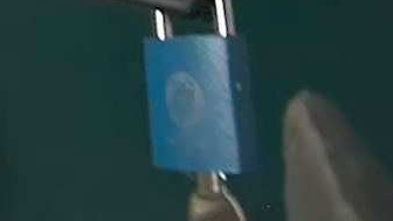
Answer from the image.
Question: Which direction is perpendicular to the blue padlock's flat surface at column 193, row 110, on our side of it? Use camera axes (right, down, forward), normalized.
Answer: [-0.56, 0.13, -0.82]

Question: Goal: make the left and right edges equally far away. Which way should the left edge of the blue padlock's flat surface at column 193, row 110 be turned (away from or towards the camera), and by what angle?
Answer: turn it 34° towards the camera

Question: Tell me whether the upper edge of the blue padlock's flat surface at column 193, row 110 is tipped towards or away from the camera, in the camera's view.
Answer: towards

